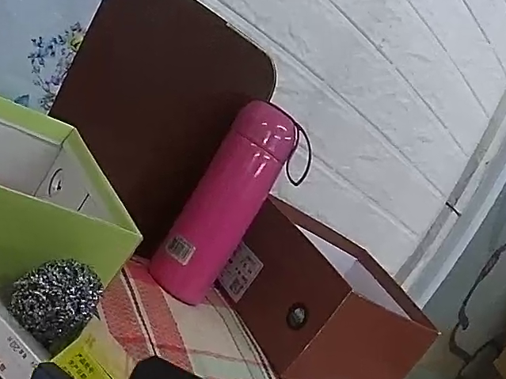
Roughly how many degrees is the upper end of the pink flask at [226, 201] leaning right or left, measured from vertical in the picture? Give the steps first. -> Ends: upper [276, 106]; lower [169, 294]
Result: 30 degrees right
